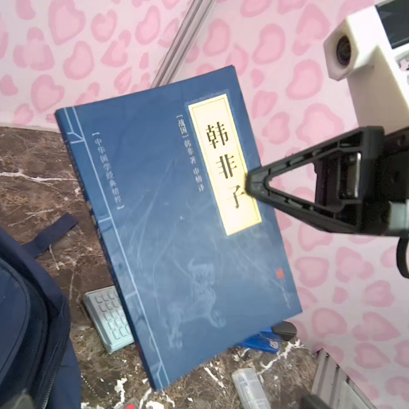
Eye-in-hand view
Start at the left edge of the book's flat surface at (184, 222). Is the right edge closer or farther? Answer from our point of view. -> Farther.
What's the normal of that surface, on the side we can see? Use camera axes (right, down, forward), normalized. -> [0.41, -0.18, -0.90]
